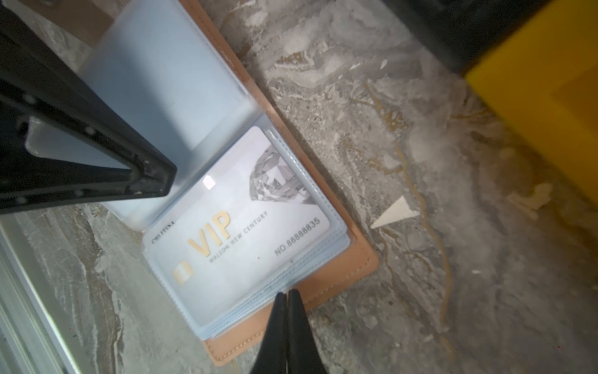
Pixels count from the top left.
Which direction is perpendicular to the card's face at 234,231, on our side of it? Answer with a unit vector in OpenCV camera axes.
x=-0.17, y=0.06, z=-0.98
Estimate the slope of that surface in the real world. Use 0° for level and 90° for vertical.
2°
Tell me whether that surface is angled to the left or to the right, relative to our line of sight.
to the left
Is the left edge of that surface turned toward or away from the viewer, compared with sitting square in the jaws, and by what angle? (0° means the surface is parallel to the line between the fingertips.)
12° away from the viewer
